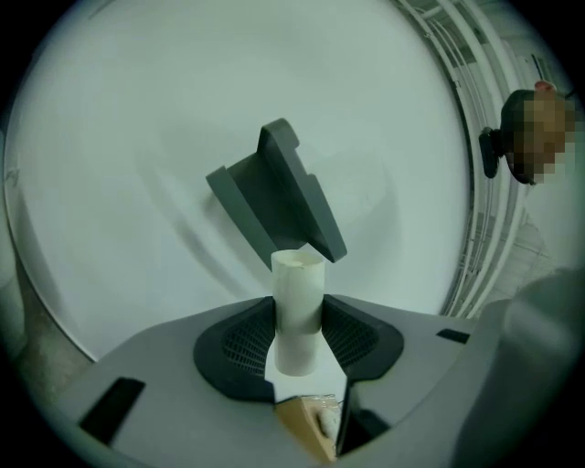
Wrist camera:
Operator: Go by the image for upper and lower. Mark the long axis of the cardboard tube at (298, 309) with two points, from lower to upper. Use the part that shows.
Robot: (295, 376) and (299, 249)
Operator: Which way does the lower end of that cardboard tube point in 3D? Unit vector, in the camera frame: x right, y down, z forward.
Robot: x=-0.01, y=1.00, z=0.10
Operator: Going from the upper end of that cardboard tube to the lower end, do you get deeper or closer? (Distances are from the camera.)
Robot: Deeper
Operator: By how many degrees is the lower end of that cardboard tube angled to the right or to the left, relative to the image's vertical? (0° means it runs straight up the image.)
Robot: 2° to the left
